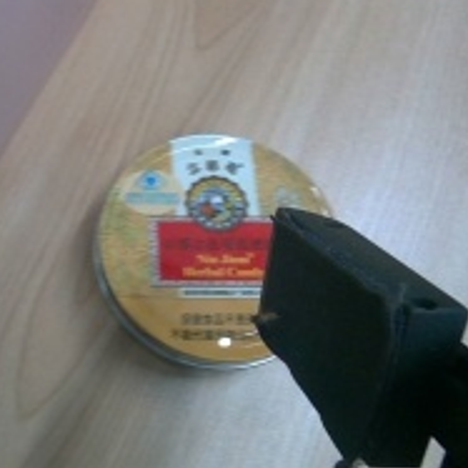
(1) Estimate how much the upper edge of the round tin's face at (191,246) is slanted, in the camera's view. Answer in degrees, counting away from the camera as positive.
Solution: 19
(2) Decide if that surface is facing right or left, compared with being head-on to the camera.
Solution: Right
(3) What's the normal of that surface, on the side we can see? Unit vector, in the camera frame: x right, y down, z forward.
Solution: [0.27, -0.35, -0.90]
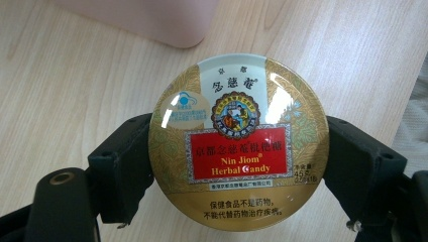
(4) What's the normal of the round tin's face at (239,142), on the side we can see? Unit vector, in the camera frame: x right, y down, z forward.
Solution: [-0.03, 0.08, -1.00]
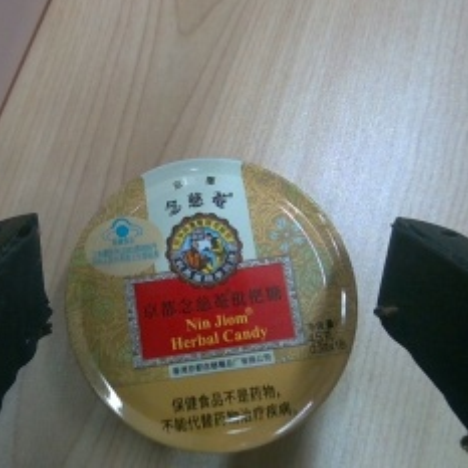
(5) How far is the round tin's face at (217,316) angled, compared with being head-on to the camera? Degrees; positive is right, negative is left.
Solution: 5
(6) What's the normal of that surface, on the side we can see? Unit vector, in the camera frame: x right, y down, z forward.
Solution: [0.12, -0.18, -0.98]
